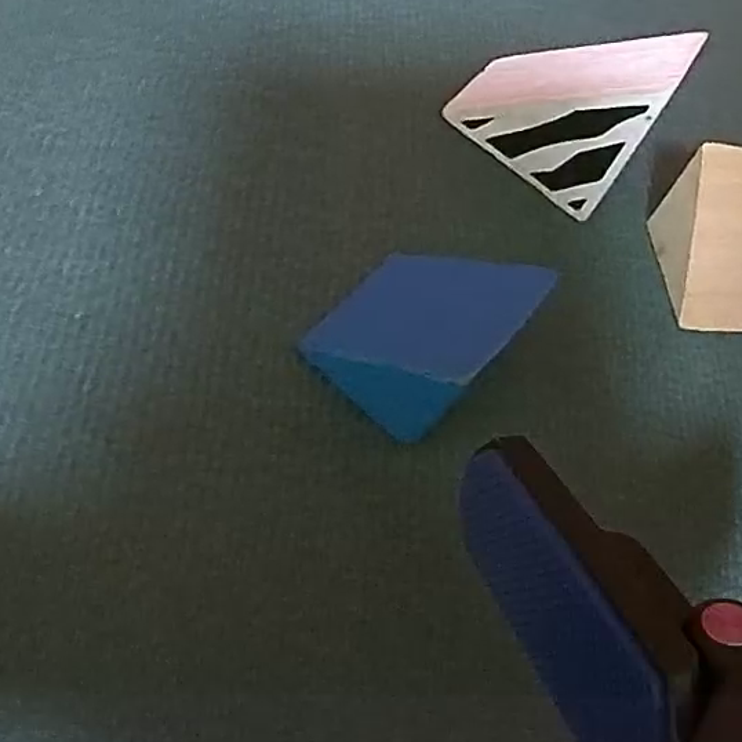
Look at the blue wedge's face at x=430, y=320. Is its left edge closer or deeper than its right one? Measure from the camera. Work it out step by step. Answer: Normal (right, down, forward): (-0.28, -0.75, -0.60)
Result: Deeper.
